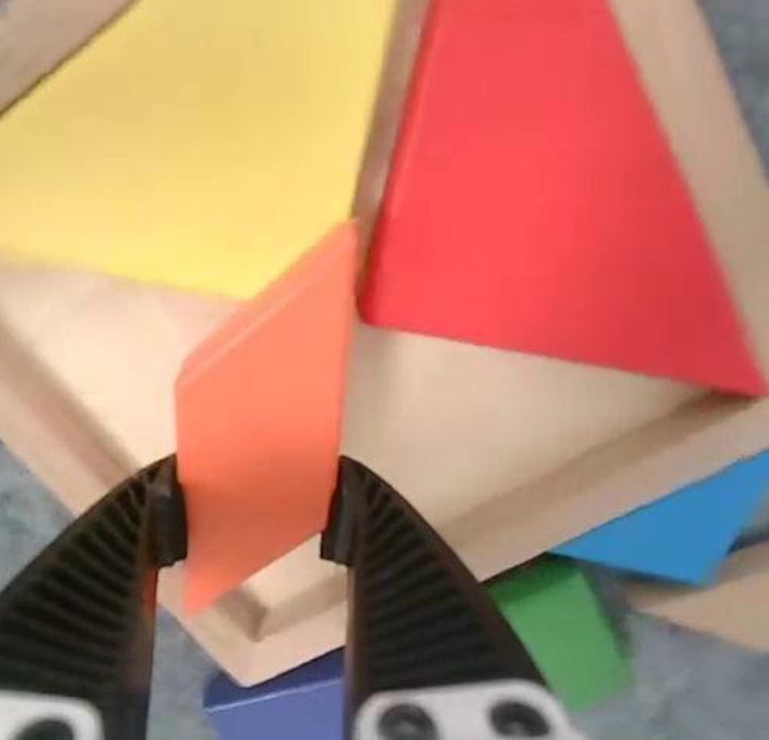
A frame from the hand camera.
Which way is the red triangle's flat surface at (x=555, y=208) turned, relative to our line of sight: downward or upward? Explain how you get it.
Normal (right, down, forward): [0.13, 0.44, -0.89]
Result: downward
